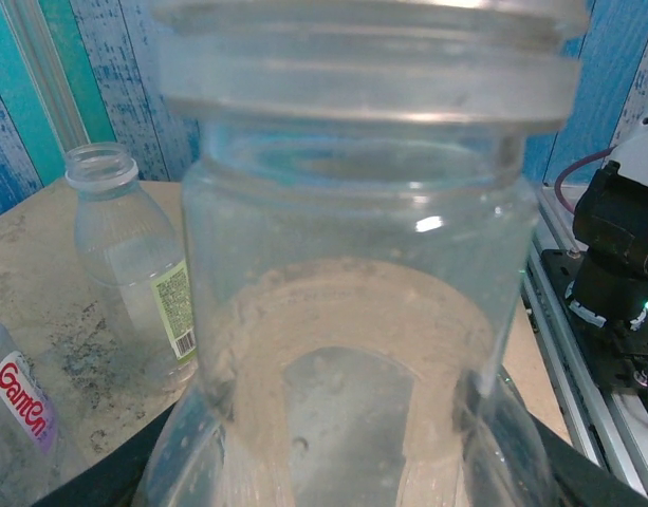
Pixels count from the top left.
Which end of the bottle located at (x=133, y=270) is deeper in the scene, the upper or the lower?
The lower end.

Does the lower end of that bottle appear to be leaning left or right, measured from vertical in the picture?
Right.

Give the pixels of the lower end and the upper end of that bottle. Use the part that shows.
(x=175, y=389) and (x=90, y=144)

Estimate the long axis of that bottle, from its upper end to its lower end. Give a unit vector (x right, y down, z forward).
[0.05, 0.86, 0.51]

